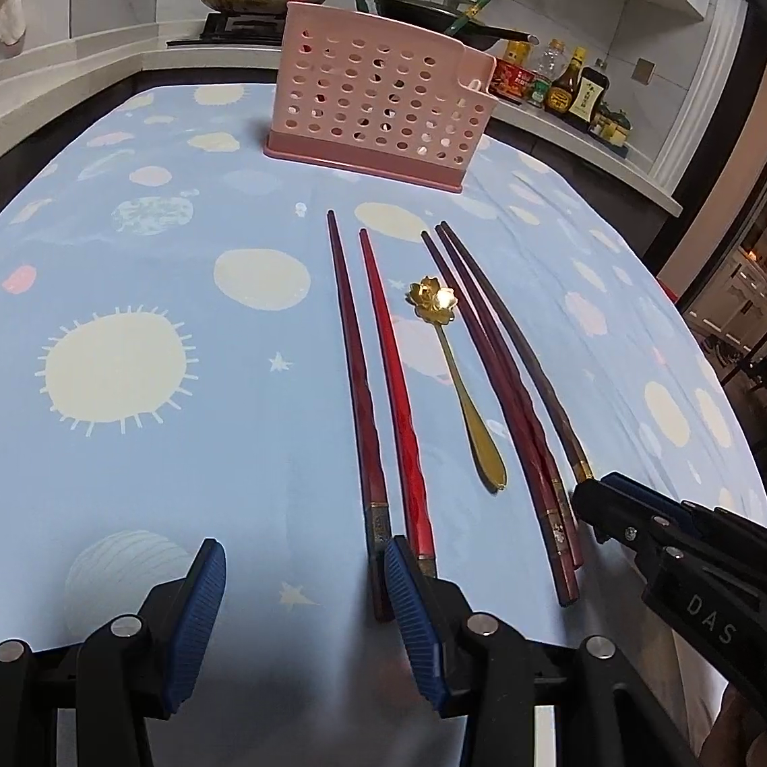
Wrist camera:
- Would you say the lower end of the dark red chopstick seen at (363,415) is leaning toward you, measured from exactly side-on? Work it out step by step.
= Ends: lower (385,622); upper (330,210)
Axis, upper to lower (right, down, forward): (0.14, 0.78, -0.61)
Result: Yes
